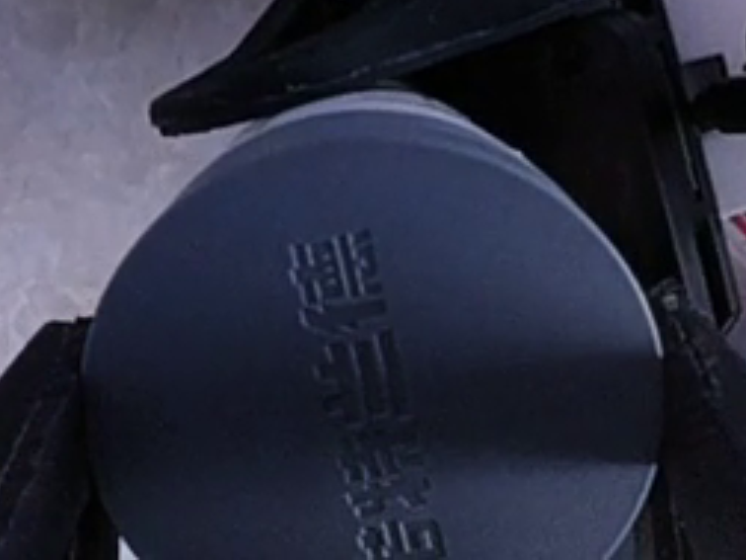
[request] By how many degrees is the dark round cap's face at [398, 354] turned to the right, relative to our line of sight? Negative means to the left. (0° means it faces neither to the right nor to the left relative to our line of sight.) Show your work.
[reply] Normal (right, down, forward): (-0.02, 0.15, -0.99)
Result: 0
